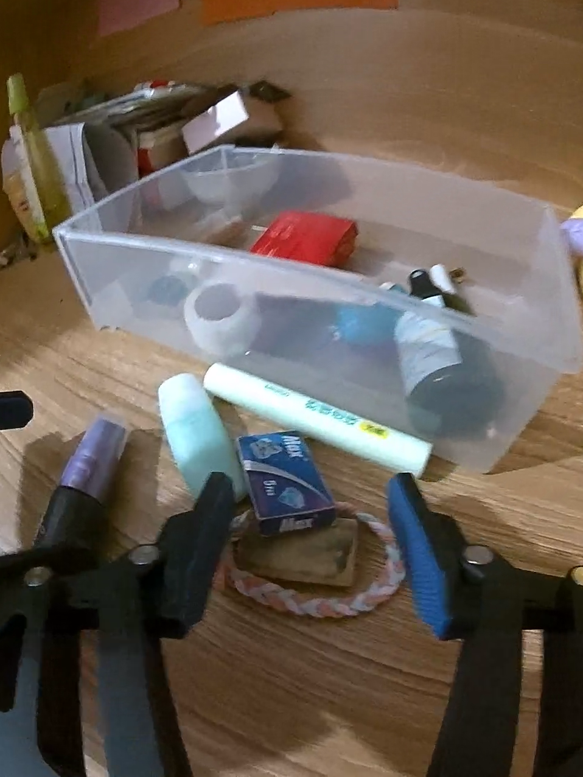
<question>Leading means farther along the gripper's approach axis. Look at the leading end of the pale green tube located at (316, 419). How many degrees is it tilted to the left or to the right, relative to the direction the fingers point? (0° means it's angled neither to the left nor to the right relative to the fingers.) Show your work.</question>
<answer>Ends: left (206, 372); right (427, 465)
Axis, right to left (right, down, forward): [-0.86, -0.34, 0.39]
Fingers: [0.04, -0.25, 0.97]
Result: left by 64 deg</answer>
